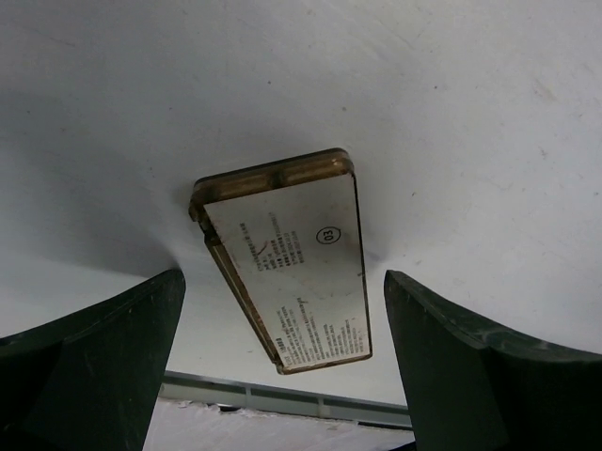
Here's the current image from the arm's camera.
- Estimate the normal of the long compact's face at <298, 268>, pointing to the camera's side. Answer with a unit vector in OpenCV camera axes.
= x=0.13, y=0.70, z=-0.71
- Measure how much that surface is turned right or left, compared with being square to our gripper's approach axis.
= Right by 7°
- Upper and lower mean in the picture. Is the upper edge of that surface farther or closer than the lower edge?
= Closer
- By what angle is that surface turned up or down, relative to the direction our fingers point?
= Up by 6°
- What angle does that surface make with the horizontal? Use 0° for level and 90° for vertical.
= 0°
